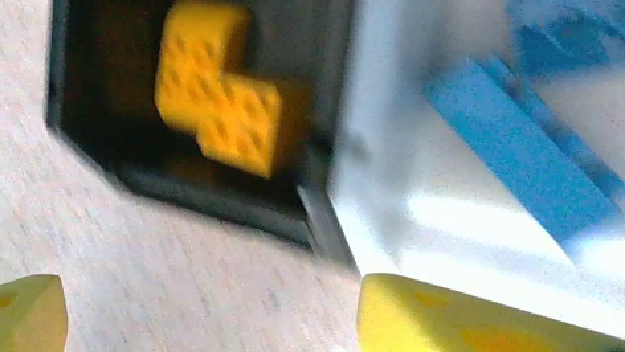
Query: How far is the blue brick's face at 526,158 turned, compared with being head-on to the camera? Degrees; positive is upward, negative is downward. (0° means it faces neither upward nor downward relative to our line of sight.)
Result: -10
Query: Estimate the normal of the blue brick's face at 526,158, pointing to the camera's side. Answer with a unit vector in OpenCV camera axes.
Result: [-0.34, 0.21, -0.92]
